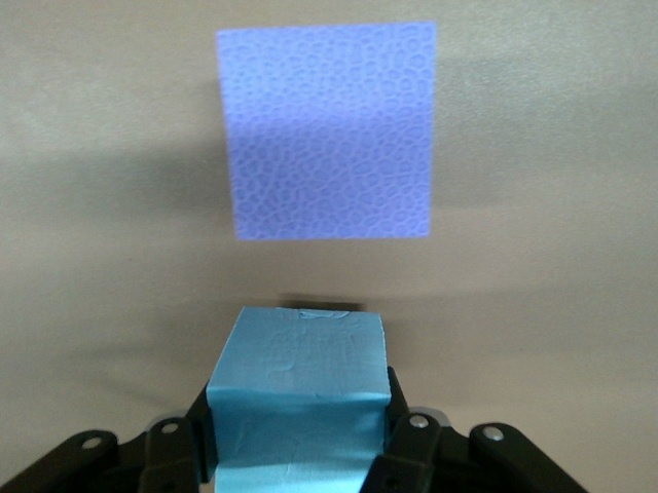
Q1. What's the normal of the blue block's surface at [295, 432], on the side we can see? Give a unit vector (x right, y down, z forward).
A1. (0.04, 0.24, -0.97)

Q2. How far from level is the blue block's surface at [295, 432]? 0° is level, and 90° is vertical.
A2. 6 degrees

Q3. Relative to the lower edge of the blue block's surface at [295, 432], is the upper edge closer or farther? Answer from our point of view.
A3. closer

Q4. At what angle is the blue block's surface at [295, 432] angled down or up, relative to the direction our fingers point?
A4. down by 7 degrees

